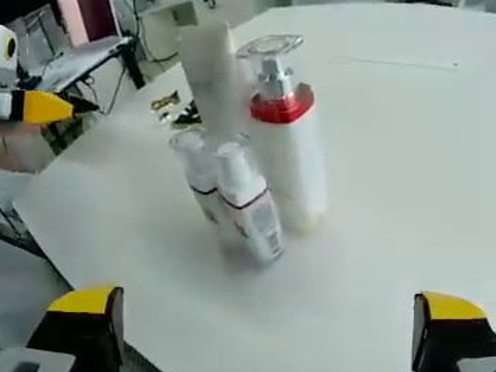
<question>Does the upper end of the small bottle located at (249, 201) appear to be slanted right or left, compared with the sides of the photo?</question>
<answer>left</answer>
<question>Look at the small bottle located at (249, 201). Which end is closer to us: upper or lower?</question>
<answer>upper</answer>
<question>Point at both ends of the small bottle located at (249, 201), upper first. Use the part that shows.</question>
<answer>(226, 142) and (272, 261)</answer>
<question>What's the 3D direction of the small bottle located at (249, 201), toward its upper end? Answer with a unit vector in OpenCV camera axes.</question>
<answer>(-0.28, -0.76, -0.59)</answer>
